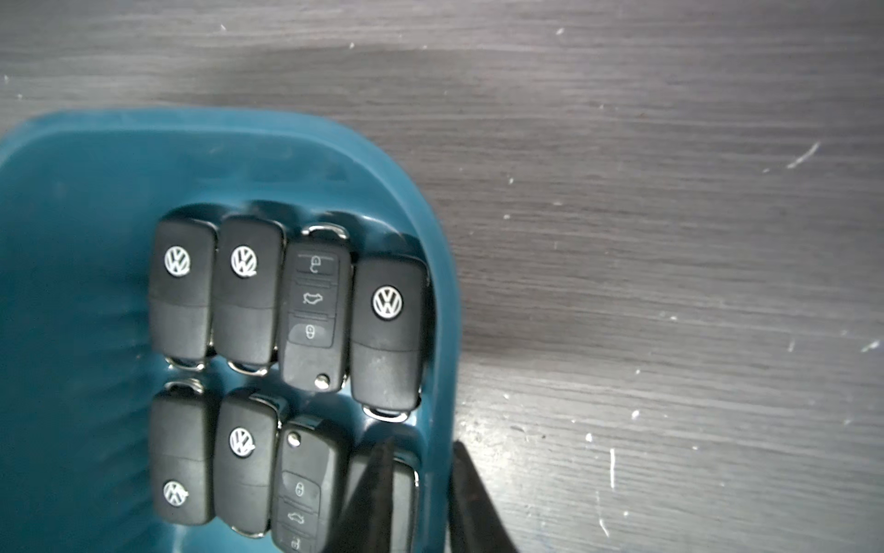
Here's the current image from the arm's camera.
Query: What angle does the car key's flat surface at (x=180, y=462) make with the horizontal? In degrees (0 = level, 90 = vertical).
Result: 4°
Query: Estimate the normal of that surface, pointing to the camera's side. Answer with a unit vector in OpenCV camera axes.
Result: [-0.07, 0.06, -1.00]
